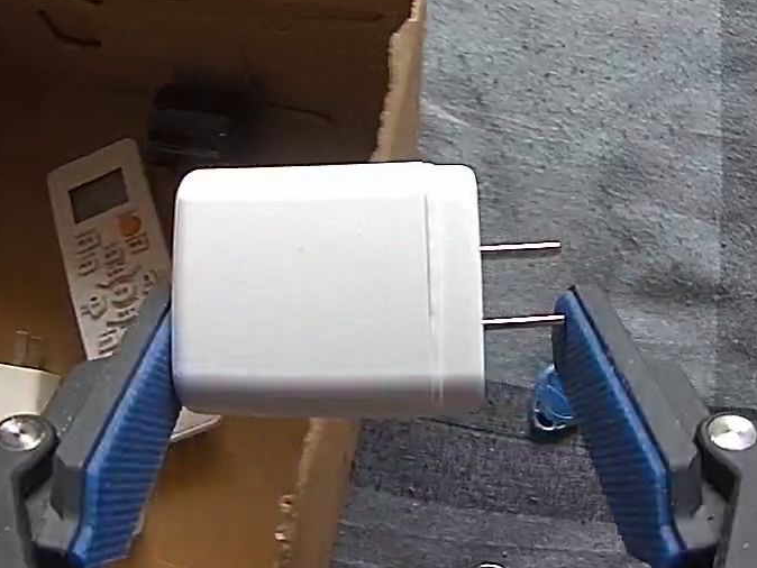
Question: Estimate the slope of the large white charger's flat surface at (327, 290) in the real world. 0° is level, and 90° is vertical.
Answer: 3°

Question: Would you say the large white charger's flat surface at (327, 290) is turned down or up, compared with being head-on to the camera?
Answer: up

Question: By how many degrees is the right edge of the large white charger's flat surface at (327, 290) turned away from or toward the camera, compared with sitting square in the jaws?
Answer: toward by 1°

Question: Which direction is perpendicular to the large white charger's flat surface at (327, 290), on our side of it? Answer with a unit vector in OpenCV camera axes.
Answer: (-0.02, -0.17, -0.99)

